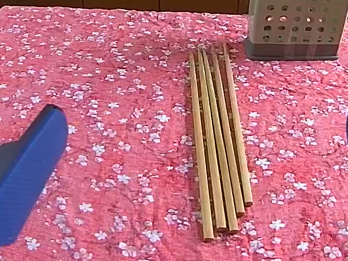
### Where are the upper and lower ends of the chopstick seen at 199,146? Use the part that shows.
190,51 and 209,240

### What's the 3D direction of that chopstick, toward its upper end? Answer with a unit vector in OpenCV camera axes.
[0.00, -0.69, 0.73]

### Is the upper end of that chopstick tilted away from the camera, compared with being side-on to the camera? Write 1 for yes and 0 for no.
1

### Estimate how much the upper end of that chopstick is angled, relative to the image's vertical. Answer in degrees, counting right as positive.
-6

